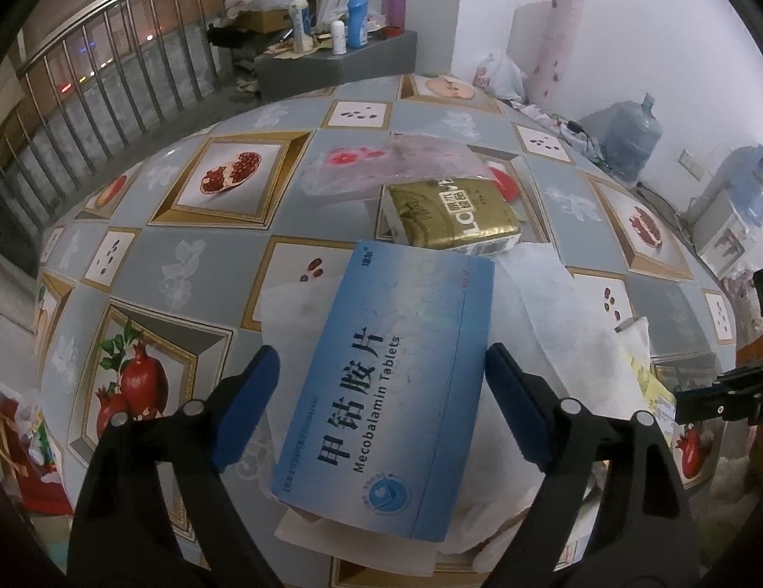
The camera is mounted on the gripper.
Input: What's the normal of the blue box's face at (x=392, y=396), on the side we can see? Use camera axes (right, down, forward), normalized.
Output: x=0.01, y=-0.47, z=-0.88
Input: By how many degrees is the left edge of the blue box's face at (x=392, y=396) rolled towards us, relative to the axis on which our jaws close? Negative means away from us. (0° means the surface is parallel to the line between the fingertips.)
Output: 0
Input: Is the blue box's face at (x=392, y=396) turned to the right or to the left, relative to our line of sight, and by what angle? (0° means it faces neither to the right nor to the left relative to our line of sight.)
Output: 3° right
